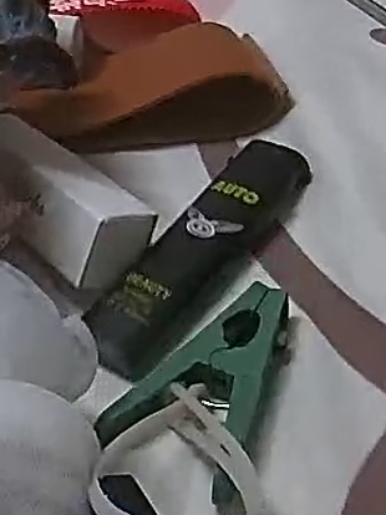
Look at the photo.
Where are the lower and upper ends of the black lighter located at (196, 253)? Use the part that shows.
(98, 359) and (290, 145)
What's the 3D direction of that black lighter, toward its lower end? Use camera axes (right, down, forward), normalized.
(-0.59, 0.63, -0.51)
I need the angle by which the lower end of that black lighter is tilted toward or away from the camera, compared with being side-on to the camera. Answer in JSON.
{"direction": "toward", "degrees": 32}
